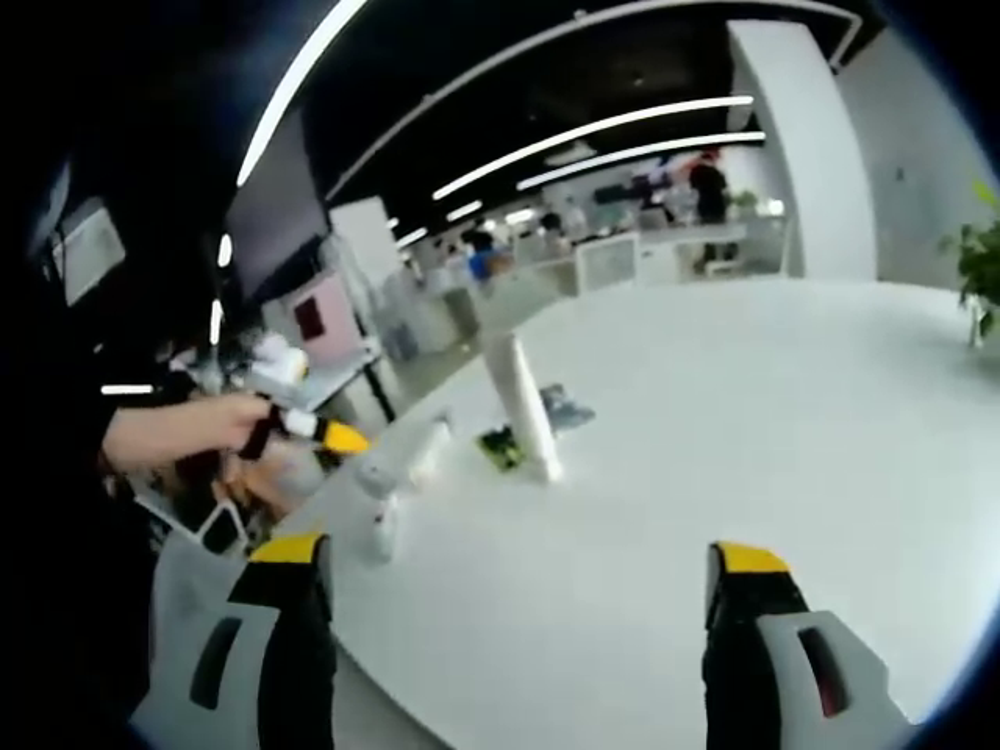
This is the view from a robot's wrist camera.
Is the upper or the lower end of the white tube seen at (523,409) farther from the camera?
the lower end

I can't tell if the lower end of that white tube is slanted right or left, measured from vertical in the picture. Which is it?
right

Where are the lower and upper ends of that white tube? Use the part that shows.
(550,482) and (497,336)

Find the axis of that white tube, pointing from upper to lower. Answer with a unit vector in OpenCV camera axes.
[0.33, 0.88, 0.34]

